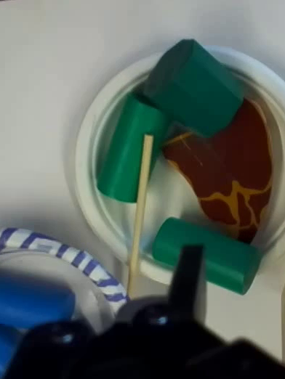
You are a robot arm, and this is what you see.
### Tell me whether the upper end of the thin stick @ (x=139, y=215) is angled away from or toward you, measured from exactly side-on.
toward

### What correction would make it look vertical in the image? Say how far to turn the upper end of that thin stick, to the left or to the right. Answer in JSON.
{"turn": "left", "degrees": 7}

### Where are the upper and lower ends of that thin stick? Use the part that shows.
(x=149, y=134) and (x=129, y=297)

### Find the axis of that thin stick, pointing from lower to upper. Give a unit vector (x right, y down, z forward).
x=0.11, y=-0.90, z=-0.42

